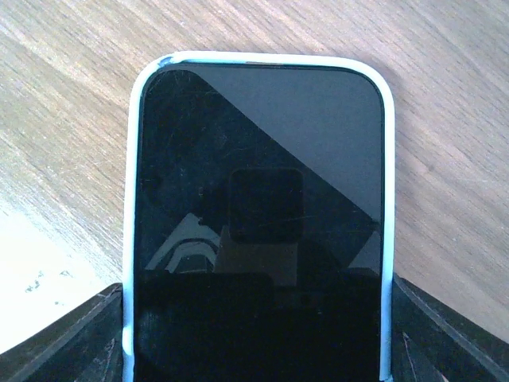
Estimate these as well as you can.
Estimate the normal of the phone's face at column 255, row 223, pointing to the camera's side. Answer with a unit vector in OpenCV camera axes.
[0.03, -0.07, -1.00]
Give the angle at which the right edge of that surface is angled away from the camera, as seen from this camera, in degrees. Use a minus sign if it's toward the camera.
2
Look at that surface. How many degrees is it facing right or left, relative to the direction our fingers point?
3 degrees right
